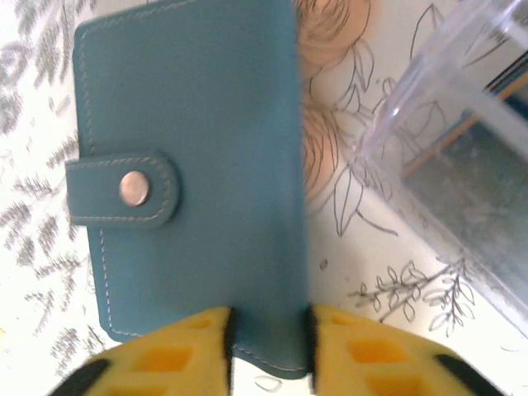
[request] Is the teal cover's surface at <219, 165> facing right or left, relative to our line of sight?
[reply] Left
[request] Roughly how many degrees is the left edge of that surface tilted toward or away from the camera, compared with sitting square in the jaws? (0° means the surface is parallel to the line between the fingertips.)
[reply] 23 deg away from the camera
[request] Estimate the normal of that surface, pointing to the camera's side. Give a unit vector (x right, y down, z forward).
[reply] x=-0.39, y=0.11, z=-0.91
